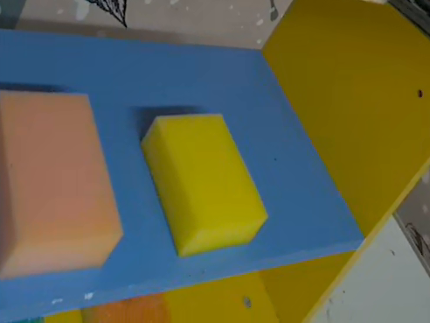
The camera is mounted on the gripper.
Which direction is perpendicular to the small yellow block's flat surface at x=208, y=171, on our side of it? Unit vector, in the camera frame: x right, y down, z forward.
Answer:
(0.49, -0.59, -0.64)
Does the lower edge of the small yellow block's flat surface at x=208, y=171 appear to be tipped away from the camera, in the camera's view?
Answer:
No.
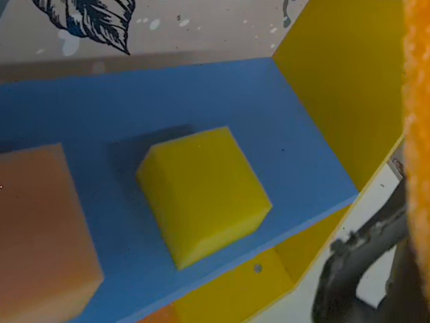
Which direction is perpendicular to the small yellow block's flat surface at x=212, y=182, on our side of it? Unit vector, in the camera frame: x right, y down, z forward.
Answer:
(0.39, -0.60, -0.70)
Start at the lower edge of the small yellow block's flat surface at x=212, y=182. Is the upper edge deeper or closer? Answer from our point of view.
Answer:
Deeper.
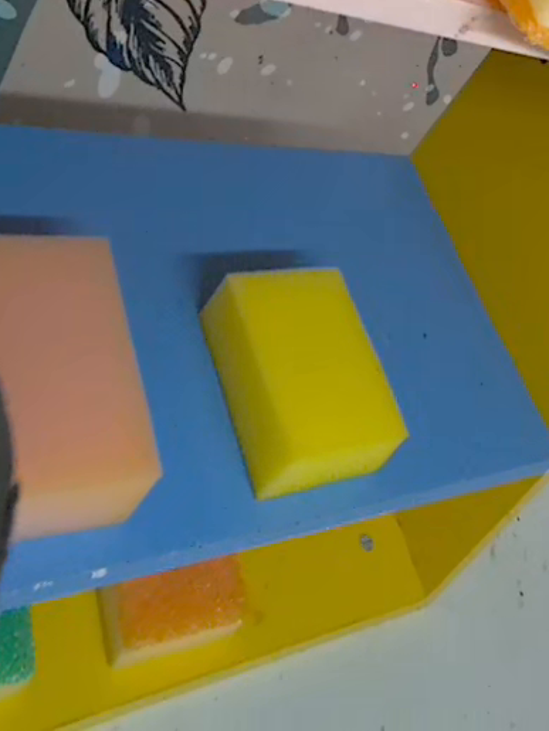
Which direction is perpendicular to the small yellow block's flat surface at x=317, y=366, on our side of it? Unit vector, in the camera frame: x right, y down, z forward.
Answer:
(0.49, -0.52, -0.70)
